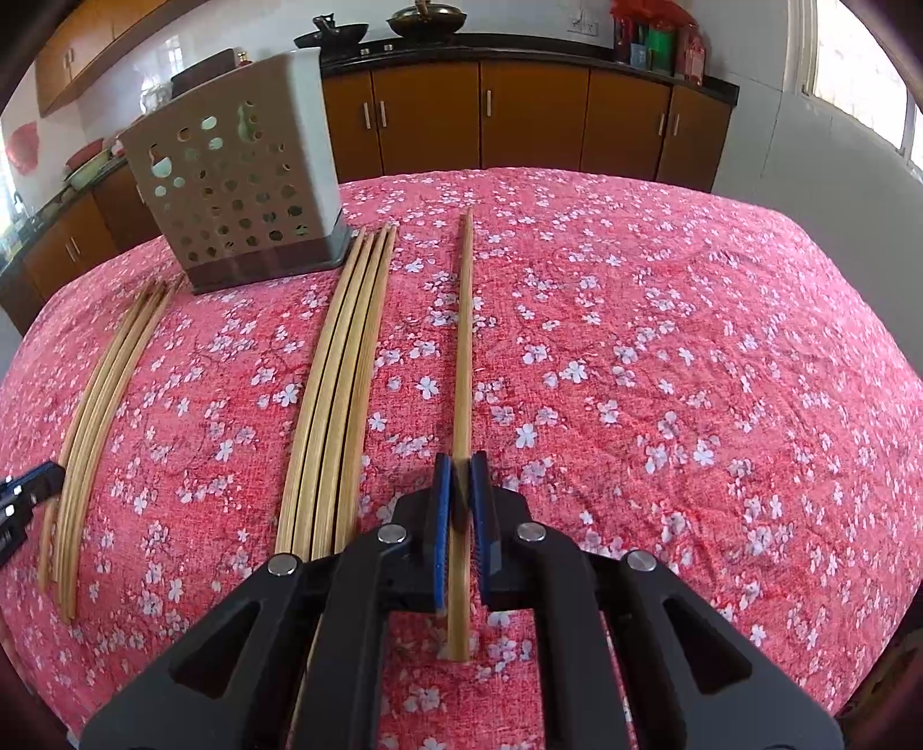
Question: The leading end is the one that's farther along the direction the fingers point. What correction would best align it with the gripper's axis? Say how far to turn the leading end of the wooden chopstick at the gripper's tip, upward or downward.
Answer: turn it downward by 37 degrees

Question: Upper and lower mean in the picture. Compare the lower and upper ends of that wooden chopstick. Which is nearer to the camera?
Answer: the lower end

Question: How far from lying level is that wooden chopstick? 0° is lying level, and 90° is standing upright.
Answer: 0 degrees

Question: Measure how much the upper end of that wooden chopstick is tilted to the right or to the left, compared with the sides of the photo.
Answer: to the right by 2 degrees

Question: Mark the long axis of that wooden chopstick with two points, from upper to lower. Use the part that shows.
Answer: 468,209 and 456,660

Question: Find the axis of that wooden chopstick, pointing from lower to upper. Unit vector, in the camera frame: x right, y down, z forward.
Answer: [0.02, -0.79, 0.61]

